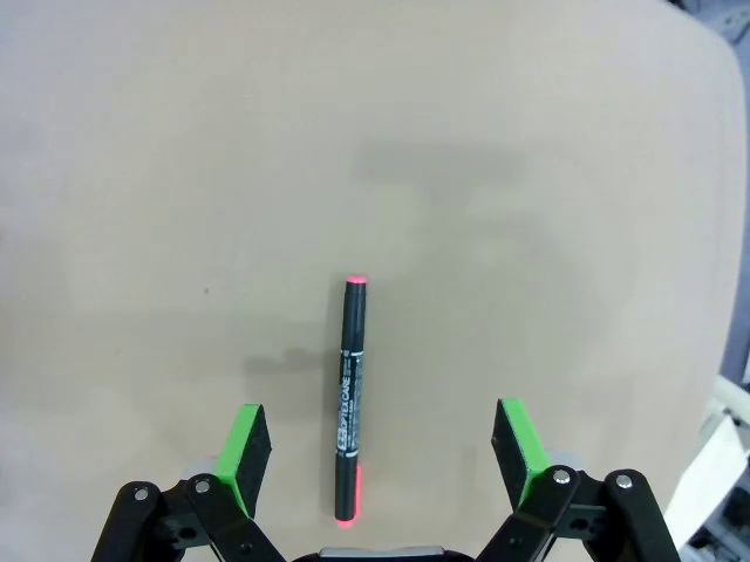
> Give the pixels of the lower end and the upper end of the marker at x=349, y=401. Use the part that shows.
x=345, y=527 and x=355, y=275
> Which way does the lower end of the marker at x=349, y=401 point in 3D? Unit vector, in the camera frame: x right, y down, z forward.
[-0.05, 0.99, 0.12]
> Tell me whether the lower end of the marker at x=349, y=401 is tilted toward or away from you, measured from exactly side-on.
away
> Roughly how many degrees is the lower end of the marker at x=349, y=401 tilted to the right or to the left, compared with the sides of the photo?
2 deg left
